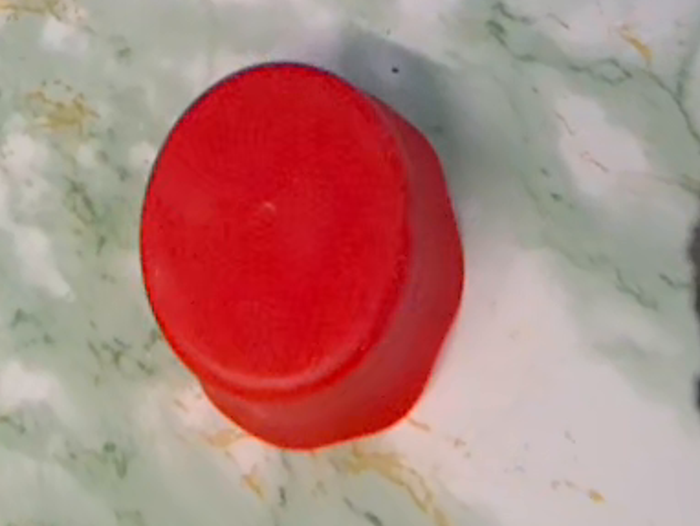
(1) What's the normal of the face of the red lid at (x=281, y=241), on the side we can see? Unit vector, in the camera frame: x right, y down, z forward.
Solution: x=-0.24, y=-0.21, z=-0.95
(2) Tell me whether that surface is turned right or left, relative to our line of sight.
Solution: Left
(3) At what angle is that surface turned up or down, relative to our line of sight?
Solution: 13° up
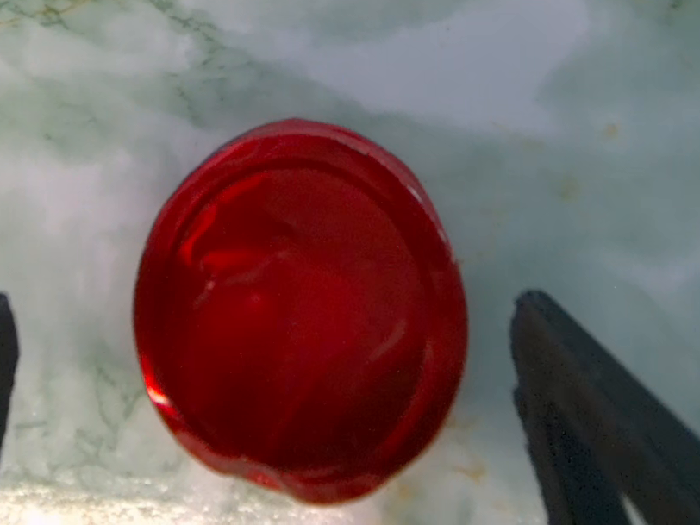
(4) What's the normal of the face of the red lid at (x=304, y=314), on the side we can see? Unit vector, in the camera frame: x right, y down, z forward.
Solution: x=0.04, y=0.23, z=-0.97
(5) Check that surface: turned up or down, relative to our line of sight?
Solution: Down
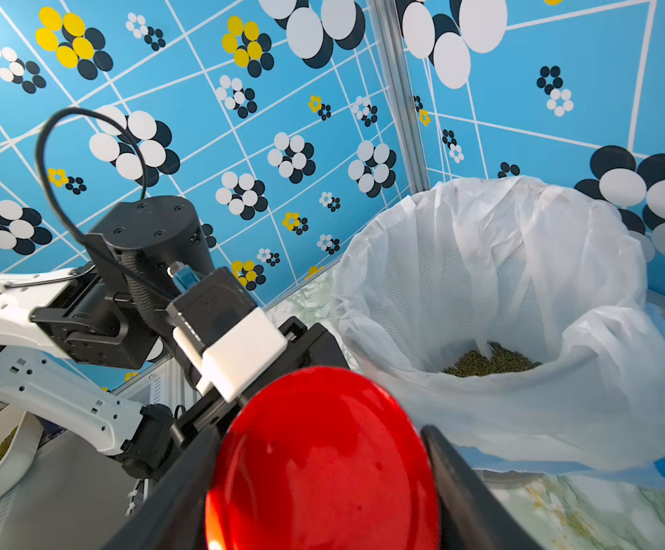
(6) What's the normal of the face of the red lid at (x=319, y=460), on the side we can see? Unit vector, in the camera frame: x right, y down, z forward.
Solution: x=-0.02, y=-0.36, z=-0.93
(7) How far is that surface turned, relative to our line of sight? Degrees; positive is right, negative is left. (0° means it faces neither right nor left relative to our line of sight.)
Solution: -4
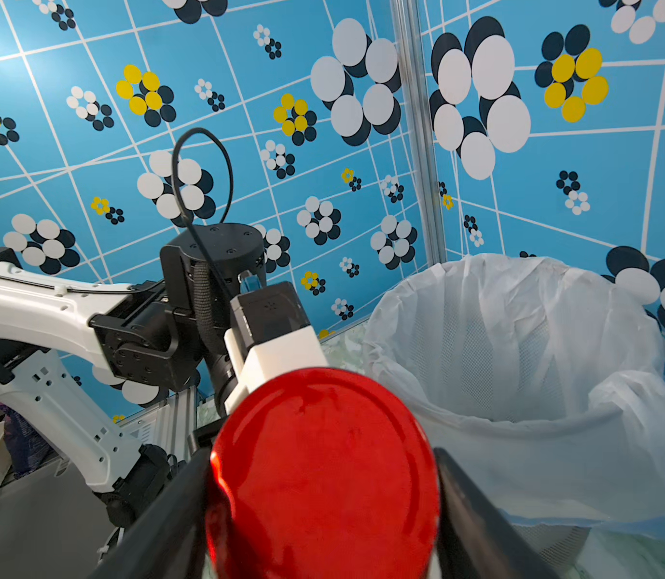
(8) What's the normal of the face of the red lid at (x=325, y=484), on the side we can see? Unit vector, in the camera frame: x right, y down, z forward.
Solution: x=0.00, y=-0.53, z=-0.85
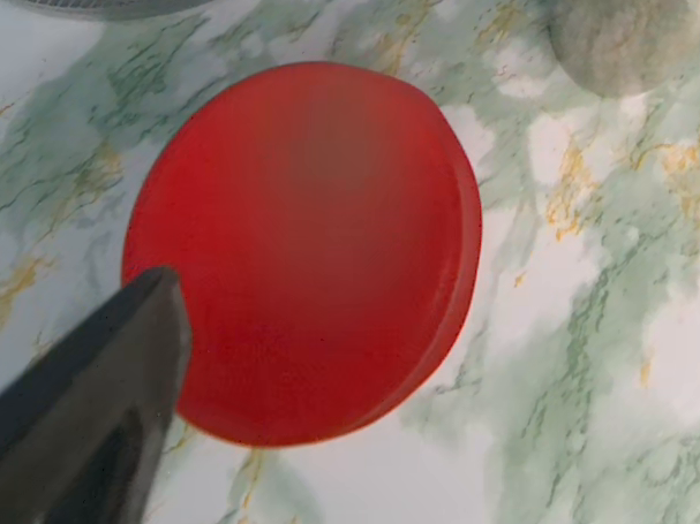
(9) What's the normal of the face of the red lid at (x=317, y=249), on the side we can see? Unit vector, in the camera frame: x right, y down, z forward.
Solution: x=-0.10, y=0.02, z=-0.99
